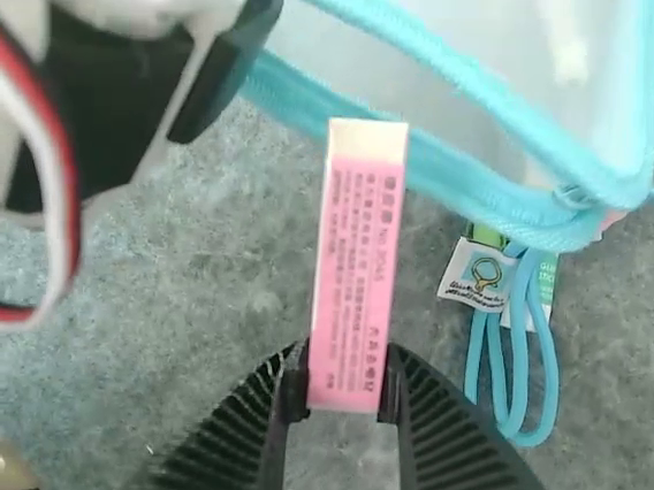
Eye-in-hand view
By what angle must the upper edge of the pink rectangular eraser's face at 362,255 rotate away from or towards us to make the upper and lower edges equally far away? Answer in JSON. {"turn": "away", "degrees": 8}
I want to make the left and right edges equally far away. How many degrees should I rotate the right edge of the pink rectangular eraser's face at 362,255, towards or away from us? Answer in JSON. {"turn": "away", "degrees": 1}
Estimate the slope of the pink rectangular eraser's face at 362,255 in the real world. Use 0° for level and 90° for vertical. 16°
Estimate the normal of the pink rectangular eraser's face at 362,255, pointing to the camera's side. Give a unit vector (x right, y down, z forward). [-0.08, 0.11, -0.99]
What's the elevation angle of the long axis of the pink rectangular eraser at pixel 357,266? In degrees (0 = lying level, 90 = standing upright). 16°
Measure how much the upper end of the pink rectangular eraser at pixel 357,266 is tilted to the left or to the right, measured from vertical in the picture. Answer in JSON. {"direction": "right", "degrees": 4}
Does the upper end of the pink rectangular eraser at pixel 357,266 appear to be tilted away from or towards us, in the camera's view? towards
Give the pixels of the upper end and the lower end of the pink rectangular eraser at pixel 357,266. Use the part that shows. 368,120 and 346,411
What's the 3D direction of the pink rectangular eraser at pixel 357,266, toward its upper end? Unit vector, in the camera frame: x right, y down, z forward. [0.07, -0.99, -0.12]
